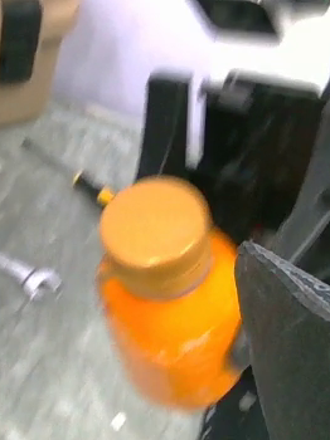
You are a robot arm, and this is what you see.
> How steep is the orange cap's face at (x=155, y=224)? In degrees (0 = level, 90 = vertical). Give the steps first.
Normal (right, down, forward): (-0.11, -0.58, -0.81)
Up: (0.29, -0.67, -0.69)
Result: 24°
